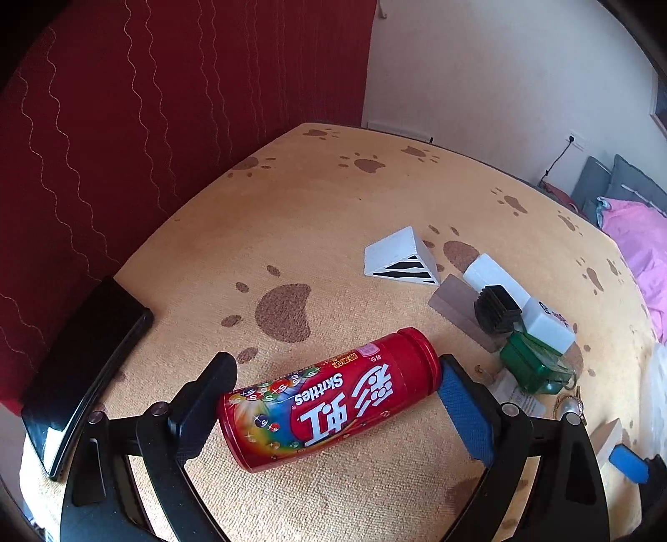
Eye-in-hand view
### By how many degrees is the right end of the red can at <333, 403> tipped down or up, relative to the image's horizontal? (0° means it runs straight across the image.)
24° up

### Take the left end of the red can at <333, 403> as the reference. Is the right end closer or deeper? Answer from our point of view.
Deeper

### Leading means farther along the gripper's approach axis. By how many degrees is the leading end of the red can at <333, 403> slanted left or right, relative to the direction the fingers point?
65° right

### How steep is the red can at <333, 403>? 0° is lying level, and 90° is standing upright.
2°

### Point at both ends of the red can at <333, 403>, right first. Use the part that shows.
<434, 349> and <226, 442>

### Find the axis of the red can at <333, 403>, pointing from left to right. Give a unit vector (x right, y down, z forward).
[0.89, -0.27, 0.37]

